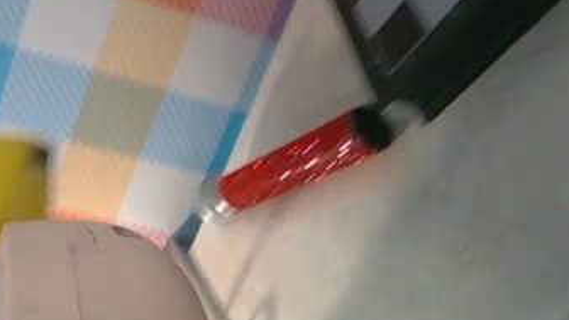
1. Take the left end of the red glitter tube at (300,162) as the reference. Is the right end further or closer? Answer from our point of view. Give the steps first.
Ends: right (388,122); left (217,200)
Axis, left to right (right, down, forward): (0.61, -0.30, -0.73)
Result: closer
